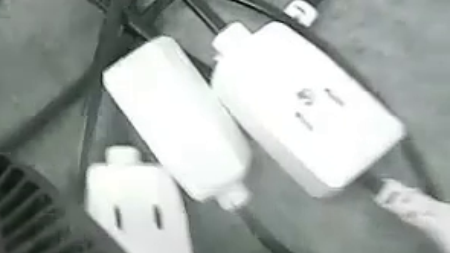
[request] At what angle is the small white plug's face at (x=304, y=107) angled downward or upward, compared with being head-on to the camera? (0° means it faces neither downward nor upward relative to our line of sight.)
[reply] Up by 21 degrees
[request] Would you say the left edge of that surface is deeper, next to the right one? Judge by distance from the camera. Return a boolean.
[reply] False
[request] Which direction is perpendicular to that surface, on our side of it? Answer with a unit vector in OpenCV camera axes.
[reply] (0.09, -0.33, -0.94)
